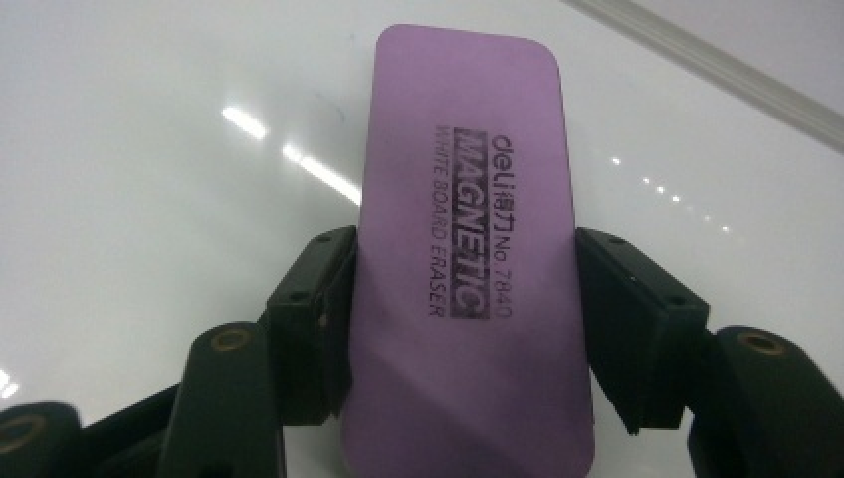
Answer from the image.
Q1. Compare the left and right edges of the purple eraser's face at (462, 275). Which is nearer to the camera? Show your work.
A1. Normal (right, down, forward): (0.07, -0.28, -0.96)
Result: Left.

